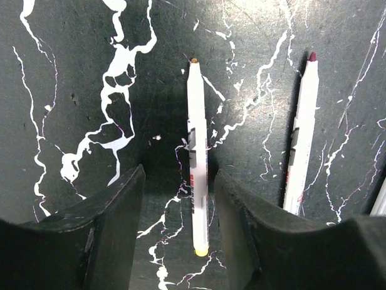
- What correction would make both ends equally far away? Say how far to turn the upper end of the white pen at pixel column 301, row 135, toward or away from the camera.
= turn it 23° away from the camera
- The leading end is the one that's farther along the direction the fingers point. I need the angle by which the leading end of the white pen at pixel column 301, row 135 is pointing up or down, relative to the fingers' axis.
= 63° up
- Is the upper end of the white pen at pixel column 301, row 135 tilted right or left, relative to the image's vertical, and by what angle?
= 8° right
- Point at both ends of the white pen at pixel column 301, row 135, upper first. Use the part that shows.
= column 313, row 53 and column 290, row 213
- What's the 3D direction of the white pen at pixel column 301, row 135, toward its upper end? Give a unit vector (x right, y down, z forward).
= [-0.04, -0.91, -0.41]
